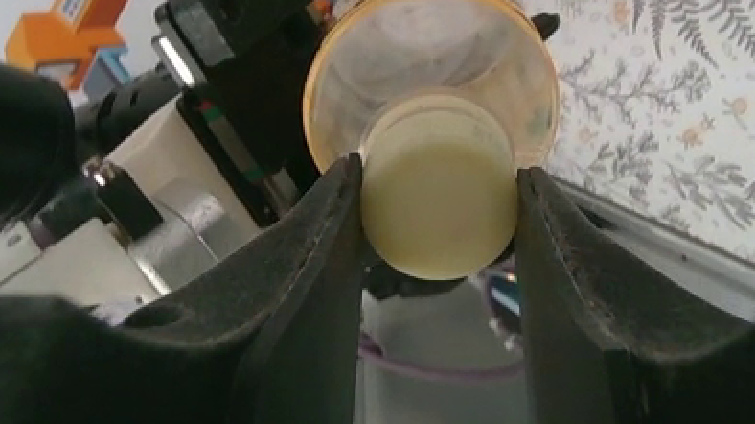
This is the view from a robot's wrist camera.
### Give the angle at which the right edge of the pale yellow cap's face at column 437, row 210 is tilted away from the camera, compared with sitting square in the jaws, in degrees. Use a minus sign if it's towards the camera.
1

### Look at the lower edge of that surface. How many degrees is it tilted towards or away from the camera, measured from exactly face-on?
away by 24 degrees

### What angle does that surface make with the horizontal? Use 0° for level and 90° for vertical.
58 degrees

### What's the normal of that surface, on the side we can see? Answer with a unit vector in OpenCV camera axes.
[-0.09, 0.42, -0.91]

